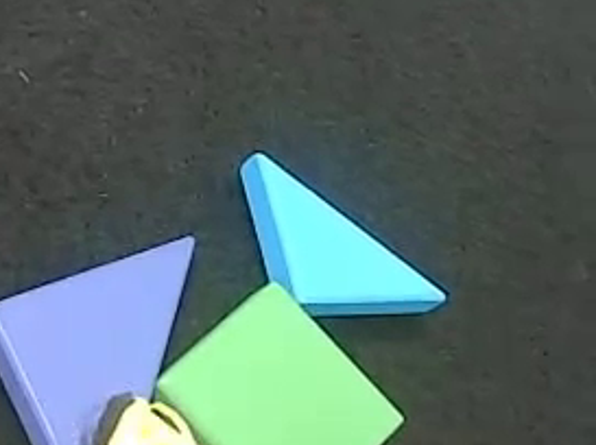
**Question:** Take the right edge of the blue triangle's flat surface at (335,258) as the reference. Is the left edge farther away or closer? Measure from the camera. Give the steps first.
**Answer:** Normal (right, down, forward): x=0.49, y=-0.42, z=-0.76
Result: closer

